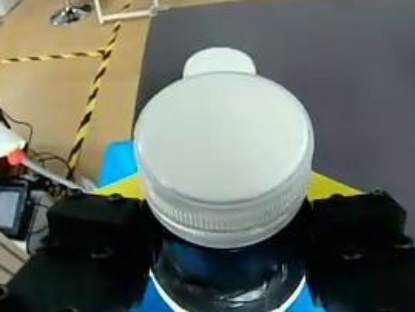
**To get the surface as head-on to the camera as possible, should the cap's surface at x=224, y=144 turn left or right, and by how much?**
Turn it right by 3°

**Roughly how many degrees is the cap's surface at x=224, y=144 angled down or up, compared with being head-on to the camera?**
Up by 31°

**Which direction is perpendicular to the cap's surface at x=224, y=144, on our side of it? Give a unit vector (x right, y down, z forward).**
(-0.08, -0.48, -0.87)

